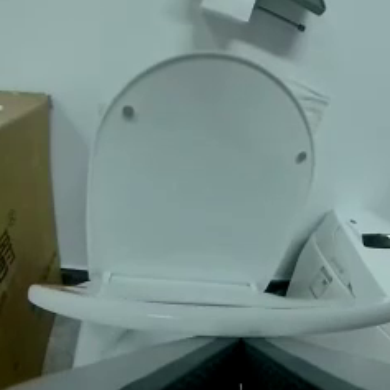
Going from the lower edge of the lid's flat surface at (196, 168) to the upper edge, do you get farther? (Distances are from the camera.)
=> no
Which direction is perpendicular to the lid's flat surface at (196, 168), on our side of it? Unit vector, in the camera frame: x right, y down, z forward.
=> [0.10, 0.40, -0.91]
